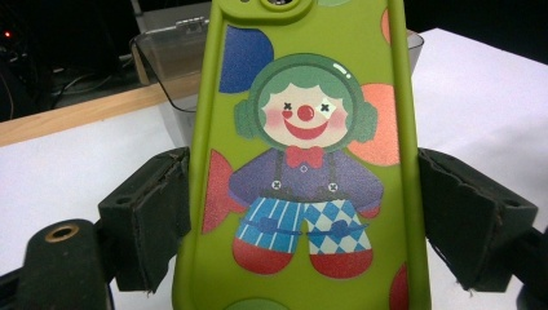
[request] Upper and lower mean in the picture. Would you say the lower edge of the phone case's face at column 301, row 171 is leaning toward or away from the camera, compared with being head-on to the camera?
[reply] Toward
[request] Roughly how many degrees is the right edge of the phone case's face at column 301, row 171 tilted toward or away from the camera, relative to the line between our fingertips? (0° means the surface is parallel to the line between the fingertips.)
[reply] Toward by 3 degrees
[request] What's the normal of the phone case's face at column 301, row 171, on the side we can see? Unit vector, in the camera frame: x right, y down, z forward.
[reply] x=-0.05, y=-0.22, z=-0.97
